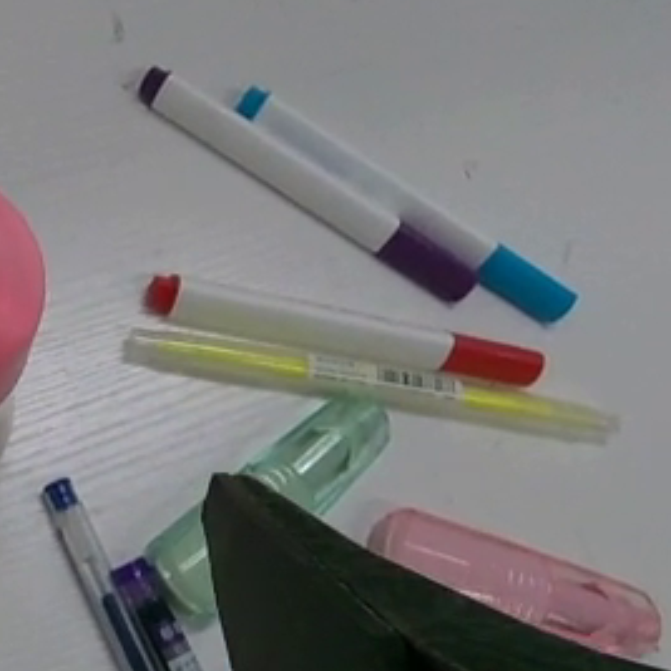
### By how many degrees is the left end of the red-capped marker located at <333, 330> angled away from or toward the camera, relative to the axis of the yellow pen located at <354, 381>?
away by 1°

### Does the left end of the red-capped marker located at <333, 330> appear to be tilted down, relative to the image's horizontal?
no

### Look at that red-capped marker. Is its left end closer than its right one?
yes

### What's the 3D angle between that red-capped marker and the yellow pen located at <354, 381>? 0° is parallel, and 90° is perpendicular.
1°

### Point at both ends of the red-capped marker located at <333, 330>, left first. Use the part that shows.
<146, 293> and <542, 371>

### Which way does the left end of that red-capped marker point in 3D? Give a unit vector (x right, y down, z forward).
(-0.92, -0.20, -0.33)

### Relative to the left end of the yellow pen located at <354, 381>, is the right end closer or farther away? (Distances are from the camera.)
farther away

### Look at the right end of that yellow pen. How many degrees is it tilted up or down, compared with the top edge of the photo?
down by 10°

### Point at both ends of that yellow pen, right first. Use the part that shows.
<618, 427> and <126, 340>

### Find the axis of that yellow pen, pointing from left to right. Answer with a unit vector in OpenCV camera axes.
(0.92, 0.18, 0.34)

